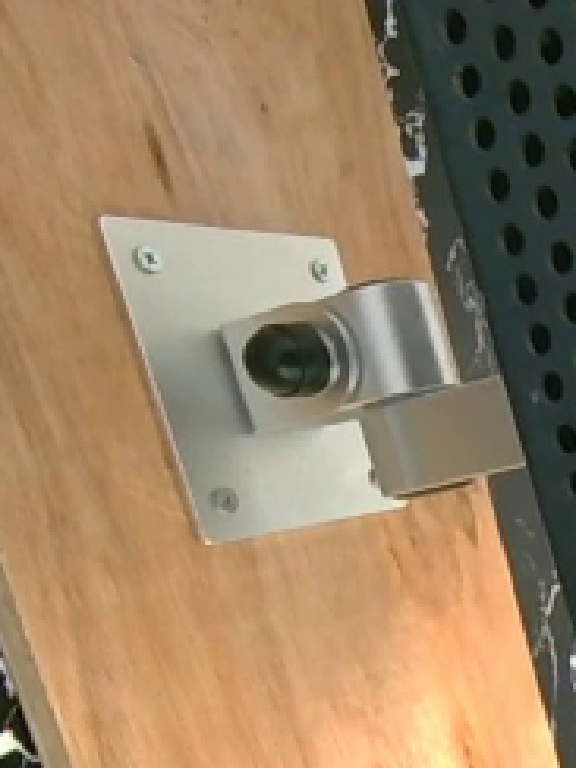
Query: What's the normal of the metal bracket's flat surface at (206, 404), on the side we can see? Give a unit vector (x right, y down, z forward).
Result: (0.68, -0.25, -0.68)
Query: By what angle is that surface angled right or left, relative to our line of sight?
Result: right by 42 degrees
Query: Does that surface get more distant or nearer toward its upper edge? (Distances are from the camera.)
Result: more distant
